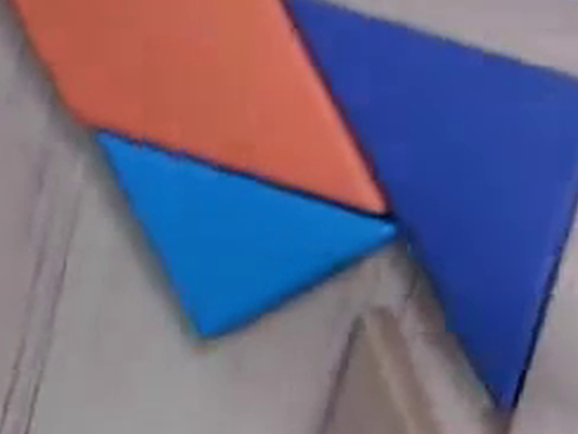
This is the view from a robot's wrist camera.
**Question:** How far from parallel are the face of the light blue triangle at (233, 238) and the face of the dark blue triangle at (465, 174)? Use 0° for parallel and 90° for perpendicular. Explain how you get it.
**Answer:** Normal (right, down, forward): (-0.37, 0.09, -0.93)
Other normal: (-0.35, 0.09, -0.93)
Result: 1 deg.

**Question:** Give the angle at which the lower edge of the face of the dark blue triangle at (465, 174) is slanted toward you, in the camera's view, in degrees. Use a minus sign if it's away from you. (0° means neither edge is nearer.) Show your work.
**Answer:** Normal (right, down, forward): (-0.35, 0.09, -0.93)
Result: -2

